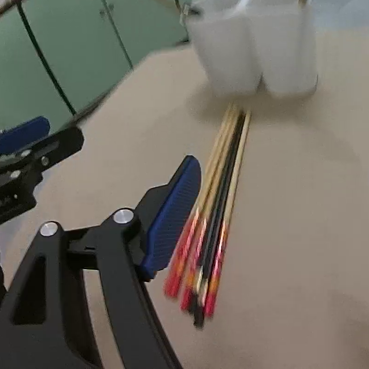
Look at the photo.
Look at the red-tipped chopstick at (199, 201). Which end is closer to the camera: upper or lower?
lower
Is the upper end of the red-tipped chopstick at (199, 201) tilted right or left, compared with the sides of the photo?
right
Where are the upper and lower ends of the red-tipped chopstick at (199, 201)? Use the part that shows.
(236, 105) and (168, 297)
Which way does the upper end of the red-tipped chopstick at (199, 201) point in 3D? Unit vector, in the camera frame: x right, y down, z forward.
(0.35, -0.82, 0.46)
